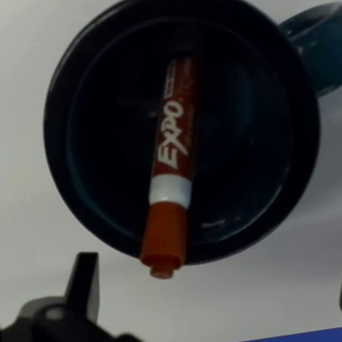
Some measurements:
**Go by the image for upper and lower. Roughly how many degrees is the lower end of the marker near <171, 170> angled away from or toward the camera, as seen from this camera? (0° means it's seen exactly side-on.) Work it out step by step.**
Ends: lower <160, 278>; upper <183, 57>
Axis, upper to lower (right, down, forward): x=-0.09, y=0.88, z=-0.47
Result: Toward by 30 degrees.

